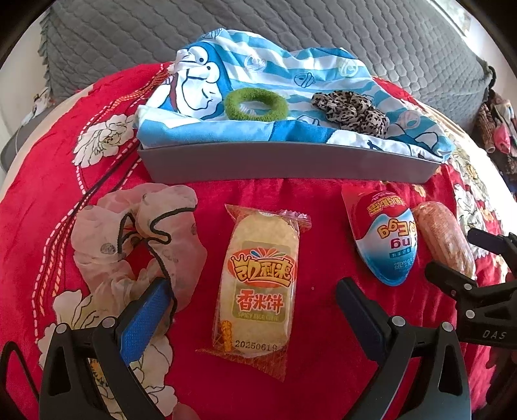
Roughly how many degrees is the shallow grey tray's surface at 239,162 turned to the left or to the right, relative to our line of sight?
right by 4 degrees

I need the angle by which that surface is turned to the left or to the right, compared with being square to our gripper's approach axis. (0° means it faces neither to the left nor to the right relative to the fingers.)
right by 8 degrees

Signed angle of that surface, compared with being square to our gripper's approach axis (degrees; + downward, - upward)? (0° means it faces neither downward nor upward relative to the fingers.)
44

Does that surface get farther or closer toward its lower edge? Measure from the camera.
farther

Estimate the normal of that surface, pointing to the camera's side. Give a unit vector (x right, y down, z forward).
x=0.11, y=0.82, z=-0.56

